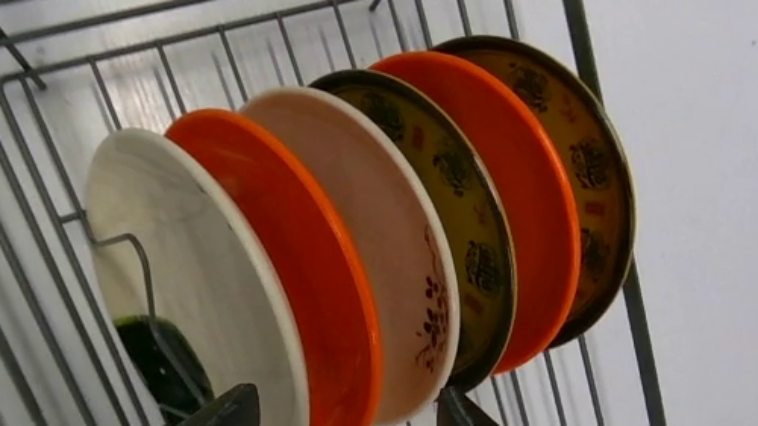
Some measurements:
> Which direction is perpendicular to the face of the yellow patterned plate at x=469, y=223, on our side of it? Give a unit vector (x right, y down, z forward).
(-0.64, 0.19, -0.74)
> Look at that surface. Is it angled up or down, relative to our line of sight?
Down.
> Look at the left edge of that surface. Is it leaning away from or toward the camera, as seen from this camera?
Away from the camera.
